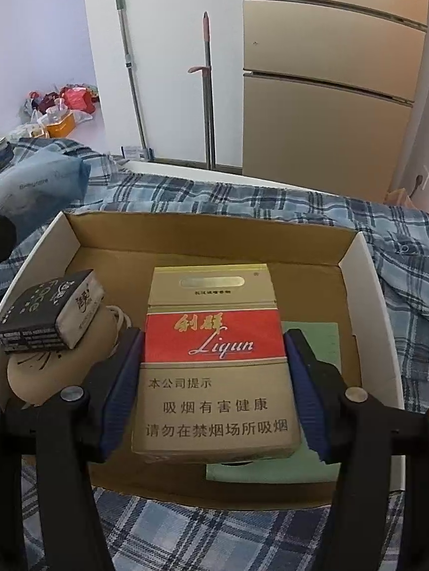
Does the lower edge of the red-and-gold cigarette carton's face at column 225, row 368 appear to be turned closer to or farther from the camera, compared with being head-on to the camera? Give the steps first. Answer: Normal (right, down, forward): [-0.03, -0.64, -0.77]
Result: Closer to the camera
